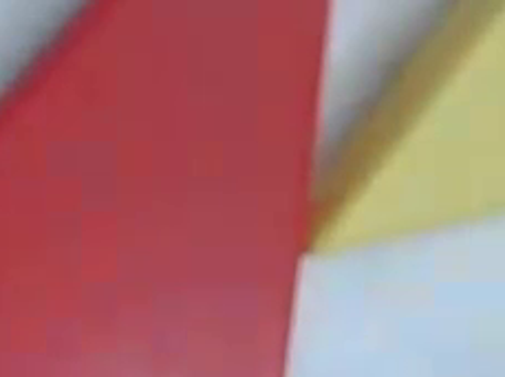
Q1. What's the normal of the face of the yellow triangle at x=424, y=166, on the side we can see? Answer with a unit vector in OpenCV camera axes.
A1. x=0.40, y=0.06, z=-0.91

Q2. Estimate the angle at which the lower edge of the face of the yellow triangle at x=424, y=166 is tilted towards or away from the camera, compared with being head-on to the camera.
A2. 4° away from the camera

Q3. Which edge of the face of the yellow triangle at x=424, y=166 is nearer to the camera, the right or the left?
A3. the left edge

